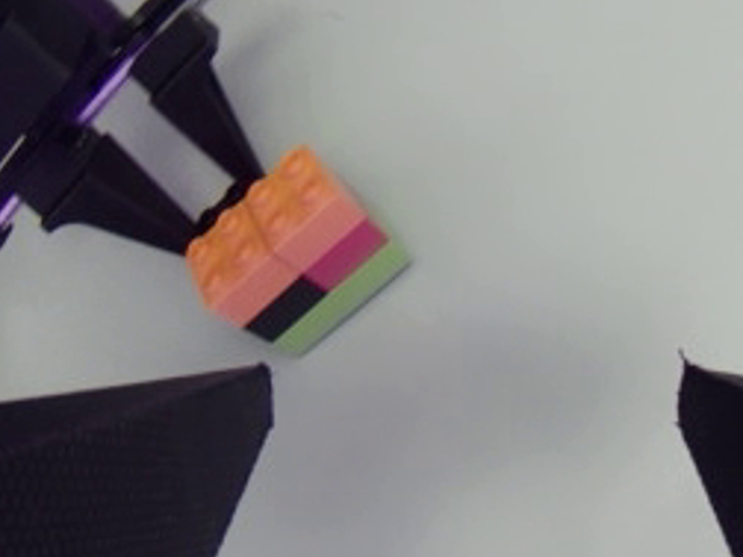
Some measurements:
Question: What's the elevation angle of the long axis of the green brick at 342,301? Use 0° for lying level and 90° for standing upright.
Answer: 5°

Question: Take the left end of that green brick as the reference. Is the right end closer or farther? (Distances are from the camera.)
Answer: closer

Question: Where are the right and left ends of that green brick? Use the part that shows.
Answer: 402,249 and 282,353

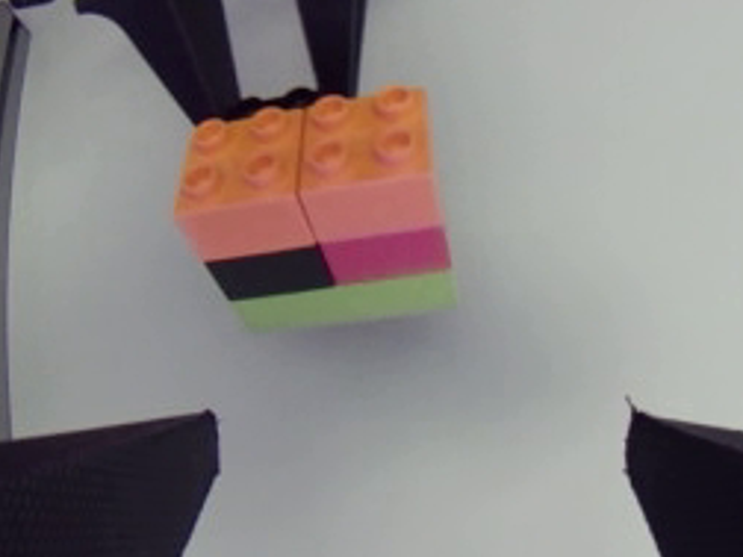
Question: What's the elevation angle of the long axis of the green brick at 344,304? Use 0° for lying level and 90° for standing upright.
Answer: 1°

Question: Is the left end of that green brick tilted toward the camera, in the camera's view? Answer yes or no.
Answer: no

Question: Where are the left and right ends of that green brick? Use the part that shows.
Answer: 236,318 and 453,290

